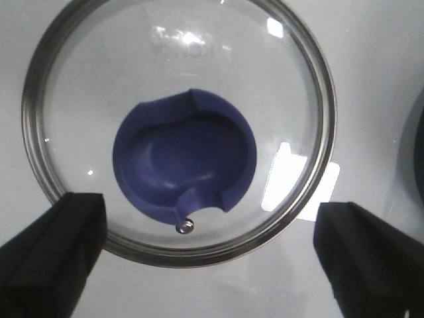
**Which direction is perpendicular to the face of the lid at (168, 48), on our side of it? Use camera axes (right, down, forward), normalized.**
(0.06, 0.29, -0.95)

